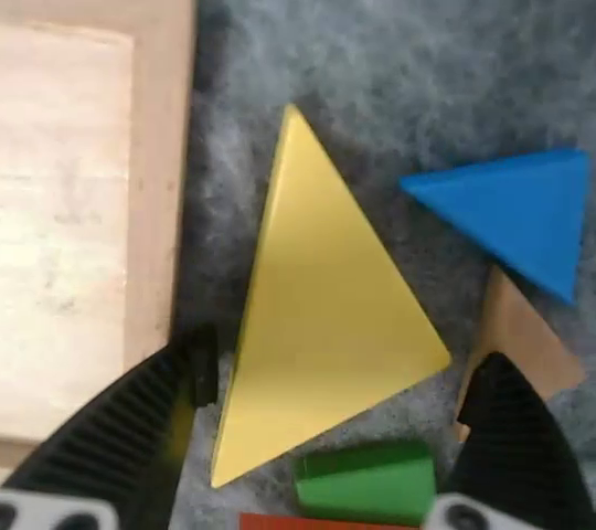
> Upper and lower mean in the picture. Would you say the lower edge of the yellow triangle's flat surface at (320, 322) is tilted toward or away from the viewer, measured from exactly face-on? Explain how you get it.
Normal (right, down, forward): [0.11, 0.42, -0.90]
Result: Away.
